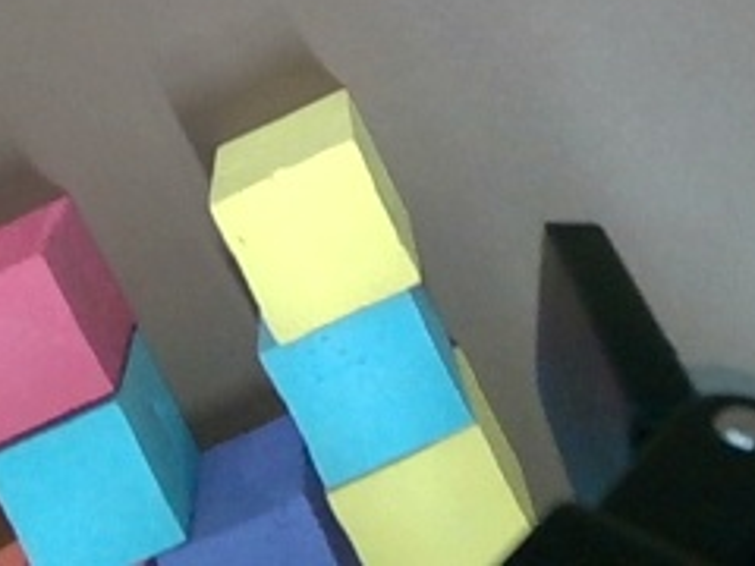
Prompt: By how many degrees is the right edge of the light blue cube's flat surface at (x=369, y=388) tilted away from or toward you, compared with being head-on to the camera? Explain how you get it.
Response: Normal (right, down, forward): x=0.06, y=0.42, z=-0.90
Result: 4 degrees away from me

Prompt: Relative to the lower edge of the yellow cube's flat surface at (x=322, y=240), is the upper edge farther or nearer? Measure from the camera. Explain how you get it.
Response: Normal (right, down, forward): x=0.07, y=0.41, z=-0.91
Result: nearer

